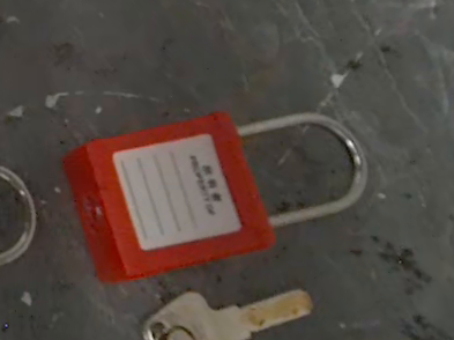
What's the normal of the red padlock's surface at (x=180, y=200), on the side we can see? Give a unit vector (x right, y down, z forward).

(0.50, -0.20, -0.84)

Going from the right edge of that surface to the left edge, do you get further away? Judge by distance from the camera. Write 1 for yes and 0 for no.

0

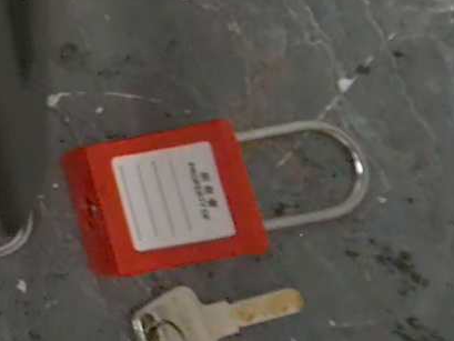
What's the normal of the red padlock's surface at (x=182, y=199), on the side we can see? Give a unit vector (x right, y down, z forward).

(0.50, -0.12, -0.86)

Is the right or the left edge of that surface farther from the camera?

right

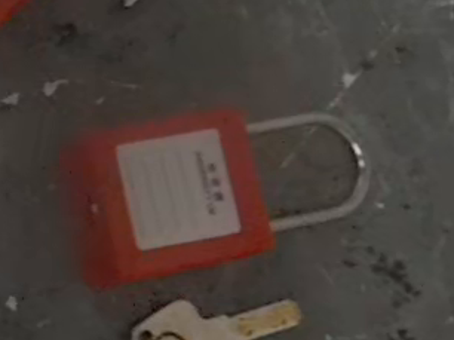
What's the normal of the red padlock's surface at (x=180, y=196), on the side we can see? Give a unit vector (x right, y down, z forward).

(0.52, -0.22, -0.82)

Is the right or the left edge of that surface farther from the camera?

right

